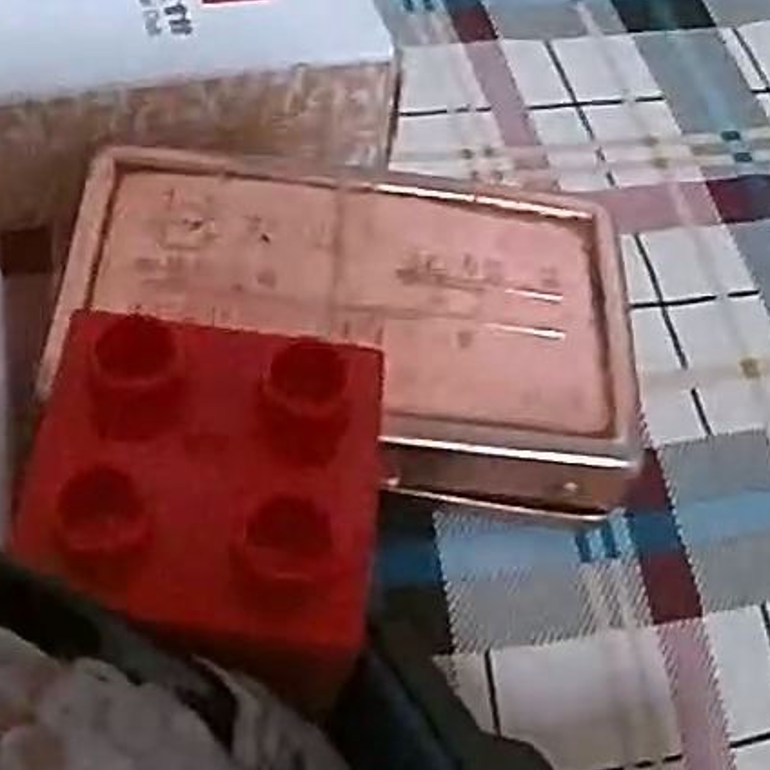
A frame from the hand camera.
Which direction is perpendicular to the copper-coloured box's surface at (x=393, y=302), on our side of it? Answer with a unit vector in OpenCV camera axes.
x=0.15, y=-0.52, z=-0.84
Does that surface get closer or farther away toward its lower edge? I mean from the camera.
Closer.
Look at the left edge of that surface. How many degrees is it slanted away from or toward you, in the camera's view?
10° toward.
